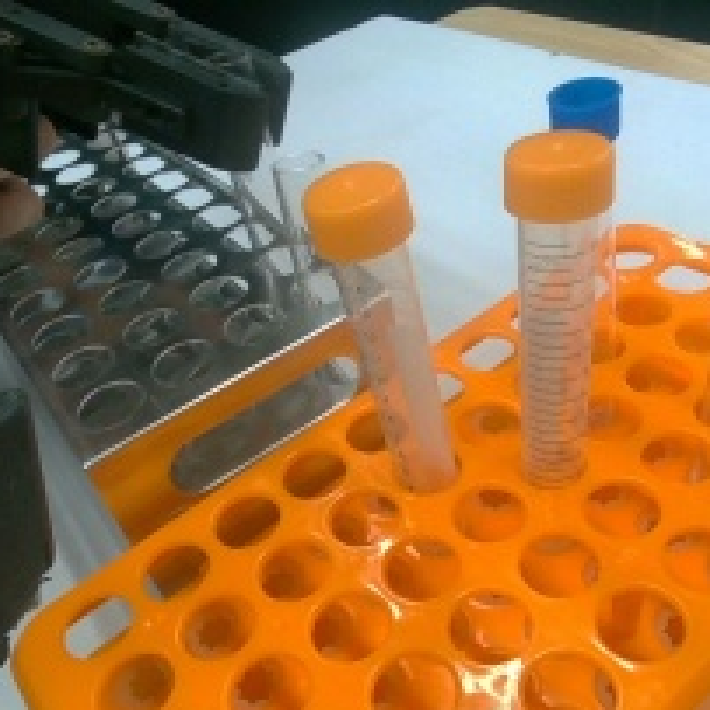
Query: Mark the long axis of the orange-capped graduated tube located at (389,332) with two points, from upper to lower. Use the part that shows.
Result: (346,166) and (430,491)
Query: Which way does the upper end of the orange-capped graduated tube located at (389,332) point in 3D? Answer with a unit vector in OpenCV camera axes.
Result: (-0.23, -0.74, -0.63)
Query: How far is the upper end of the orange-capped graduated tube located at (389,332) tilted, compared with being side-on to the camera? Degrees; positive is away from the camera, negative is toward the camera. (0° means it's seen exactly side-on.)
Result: -40
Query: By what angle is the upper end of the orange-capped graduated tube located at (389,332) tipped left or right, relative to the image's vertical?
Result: 14 degrees left
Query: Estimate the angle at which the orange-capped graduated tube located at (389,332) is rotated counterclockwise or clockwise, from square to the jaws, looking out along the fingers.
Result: 15 degrees counterclockwise
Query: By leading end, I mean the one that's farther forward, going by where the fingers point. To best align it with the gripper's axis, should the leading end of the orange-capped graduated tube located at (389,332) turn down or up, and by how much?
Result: turn it 63 degrees up
